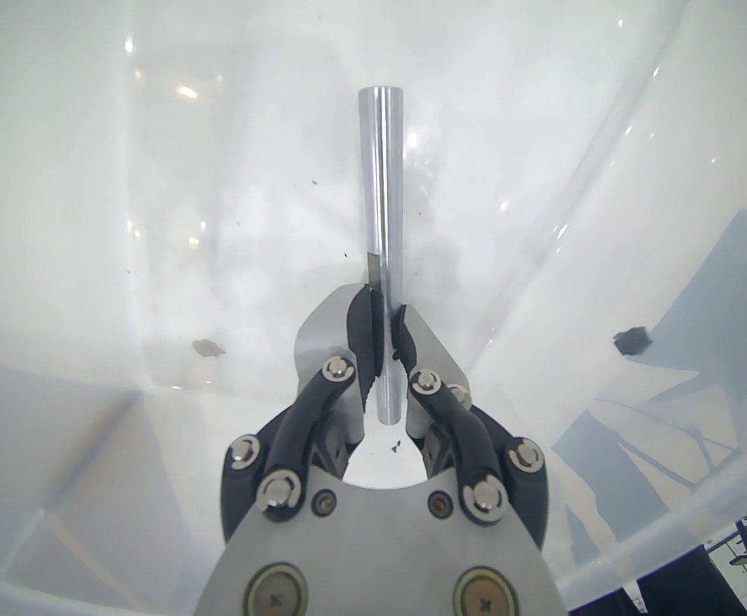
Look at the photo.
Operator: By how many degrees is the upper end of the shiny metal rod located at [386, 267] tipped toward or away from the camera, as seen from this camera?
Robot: Toward by 22°
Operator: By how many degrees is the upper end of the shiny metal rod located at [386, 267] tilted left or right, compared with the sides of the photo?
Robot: Left by 2°
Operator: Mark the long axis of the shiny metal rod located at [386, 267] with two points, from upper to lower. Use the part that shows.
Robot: [381, 86] and [390, 424]
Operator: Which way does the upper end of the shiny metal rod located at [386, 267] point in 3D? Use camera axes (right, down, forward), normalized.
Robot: [-0.05, -0.91, -0.41]
